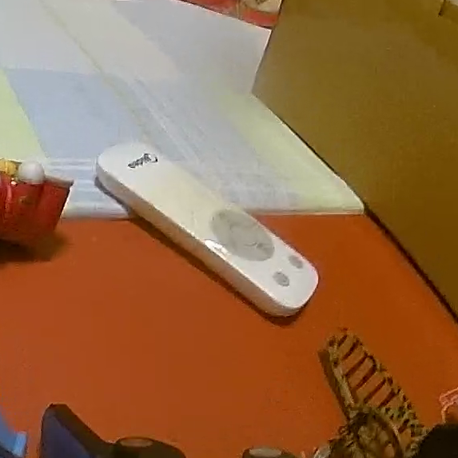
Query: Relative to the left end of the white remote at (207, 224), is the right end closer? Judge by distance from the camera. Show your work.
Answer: Ends: right (307, 302); left (102, 151)
Axis, left to right (right, down, forward): x=0.81, y=0.57, z=-0.16
Result: Yep
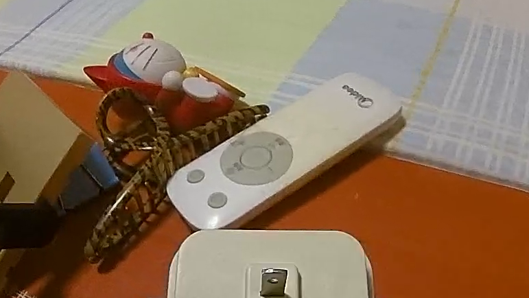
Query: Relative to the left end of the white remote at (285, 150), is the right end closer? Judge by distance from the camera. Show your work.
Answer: Ends: right (387, 82); left (182, 219)
Axis, left to right (right, down, forward): x=0.78, y=-0.51, z=0.37
Result: Nope
